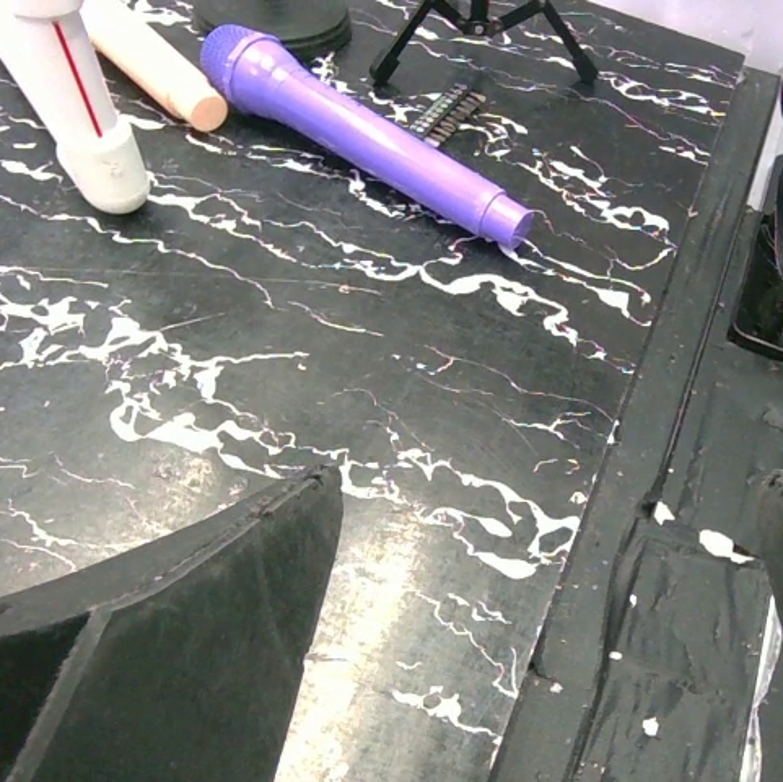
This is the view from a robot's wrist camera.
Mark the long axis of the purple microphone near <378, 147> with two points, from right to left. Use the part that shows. <524, 237> and <205, 40>
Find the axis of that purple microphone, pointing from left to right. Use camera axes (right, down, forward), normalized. (0.78, 0.54, -0.32)
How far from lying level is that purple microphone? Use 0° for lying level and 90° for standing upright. 4 degrees
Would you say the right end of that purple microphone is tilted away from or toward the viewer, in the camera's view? Toward the viewer
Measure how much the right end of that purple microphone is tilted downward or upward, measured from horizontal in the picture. Downward by 32 degrees
